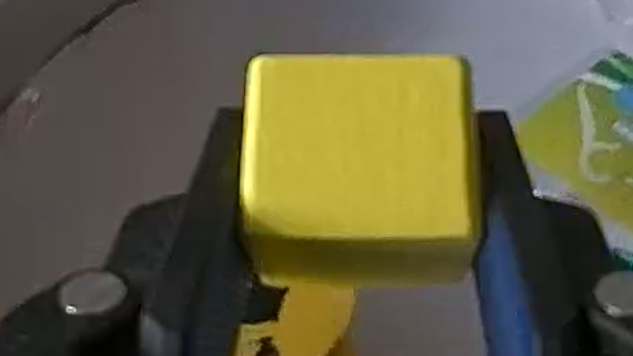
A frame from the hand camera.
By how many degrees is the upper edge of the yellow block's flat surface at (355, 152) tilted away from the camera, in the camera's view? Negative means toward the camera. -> 19
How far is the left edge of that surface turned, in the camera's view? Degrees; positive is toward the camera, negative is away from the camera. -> -1
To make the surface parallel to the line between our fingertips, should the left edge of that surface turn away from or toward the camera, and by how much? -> Turn it toward the camera by 2°
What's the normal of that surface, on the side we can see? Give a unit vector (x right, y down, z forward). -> [-0.06, -0.29, -0.95]
